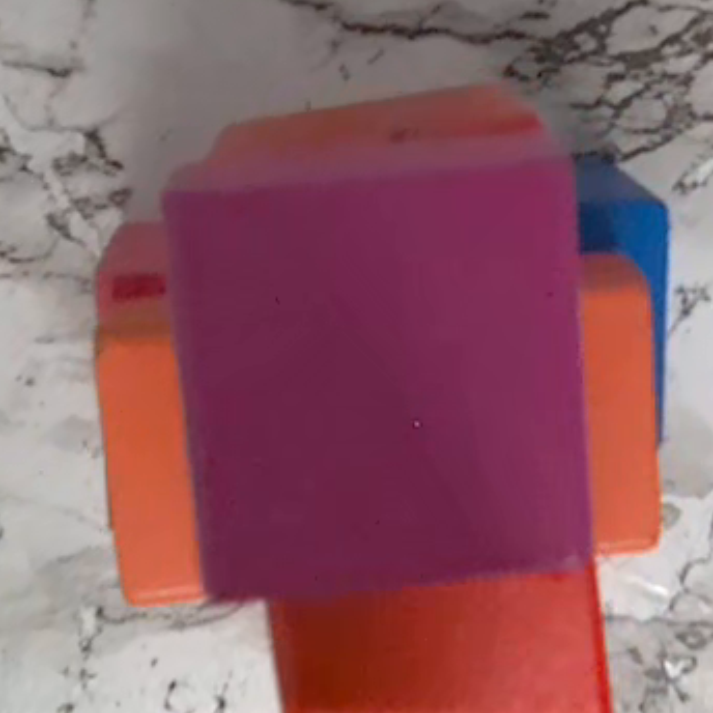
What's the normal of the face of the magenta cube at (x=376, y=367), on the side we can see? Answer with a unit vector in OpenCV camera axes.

[0.04, 0.28, -0.96]

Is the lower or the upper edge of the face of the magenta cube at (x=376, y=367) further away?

Lower.

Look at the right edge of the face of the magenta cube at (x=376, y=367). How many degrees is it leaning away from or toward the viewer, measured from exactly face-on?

Away by 3 deg.

